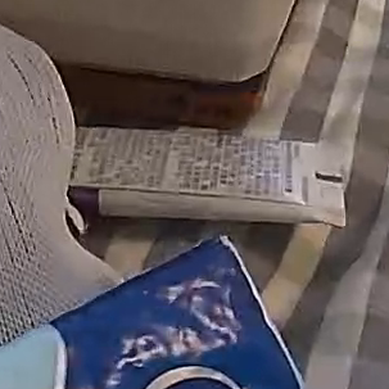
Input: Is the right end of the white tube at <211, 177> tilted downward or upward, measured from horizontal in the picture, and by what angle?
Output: 5 degrees down
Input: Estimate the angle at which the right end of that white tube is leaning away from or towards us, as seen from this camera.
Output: 1 degree away
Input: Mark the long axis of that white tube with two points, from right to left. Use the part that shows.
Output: <347, 189> and <73, 168>
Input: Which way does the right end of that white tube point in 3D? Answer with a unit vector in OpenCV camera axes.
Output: [1.00, 0.07, 0.00]
